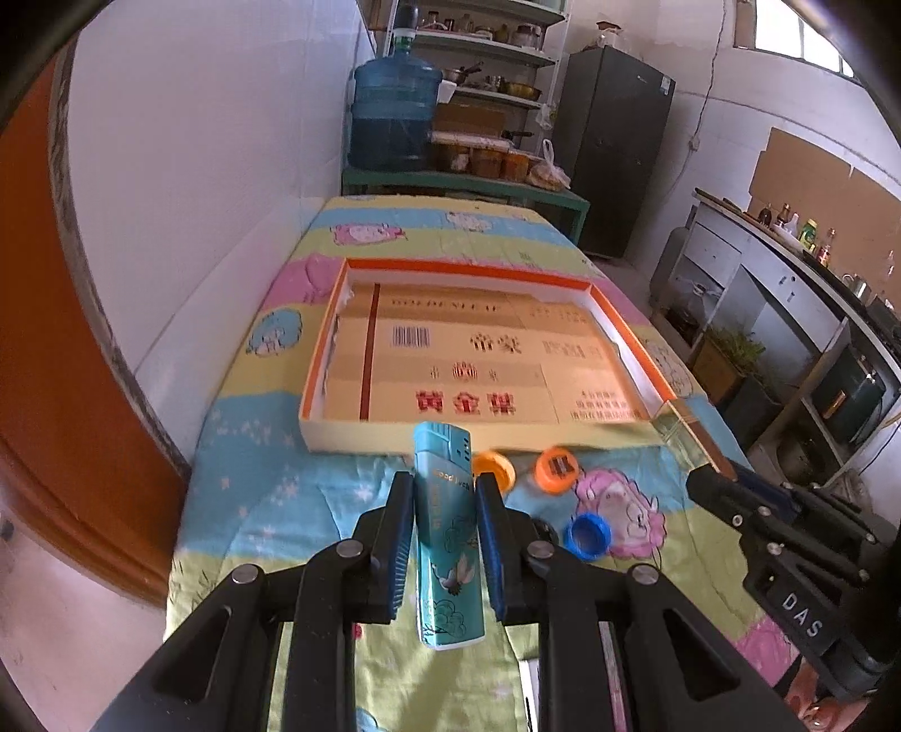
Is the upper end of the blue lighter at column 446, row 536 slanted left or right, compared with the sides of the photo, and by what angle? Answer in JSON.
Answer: {"direction": "left", "degrees": 2}
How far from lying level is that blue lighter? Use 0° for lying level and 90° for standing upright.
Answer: 13°
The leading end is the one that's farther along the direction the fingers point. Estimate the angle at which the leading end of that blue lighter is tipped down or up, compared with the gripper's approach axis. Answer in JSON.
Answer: {"direction": "up", "degrees": 44}
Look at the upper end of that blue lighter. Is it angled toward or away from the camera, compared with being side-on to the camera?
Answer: Away
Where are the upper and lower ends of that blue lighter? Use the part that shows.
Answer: column 442, row 421 and column 450, row 649
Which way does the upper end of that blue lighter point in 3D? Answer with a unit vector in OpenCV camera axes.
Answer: x=-0.04, y=-0.81, z=0.58
